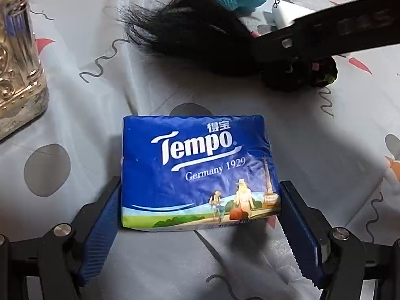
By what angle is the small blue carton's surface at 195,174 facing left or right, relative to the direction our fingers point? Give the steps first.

Normal (right, down, forward): [0.15, -0.31, -0.94]
Fingers: [-0.01, -0.39, 0.92]
Result: 11 deg right

